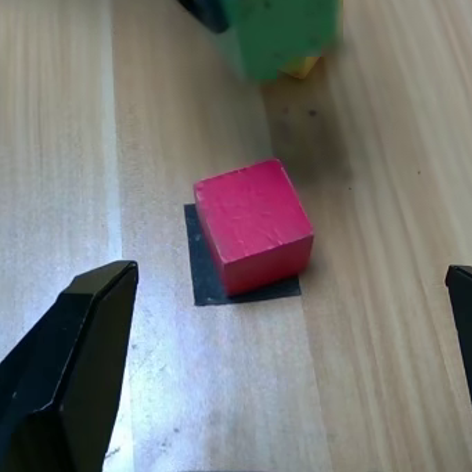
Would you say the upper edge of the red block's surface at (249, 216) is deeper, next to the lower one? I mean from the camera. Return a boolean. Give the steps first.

Normal (right, down, forward): [0.00, -0.42, -0.91]
Result: true

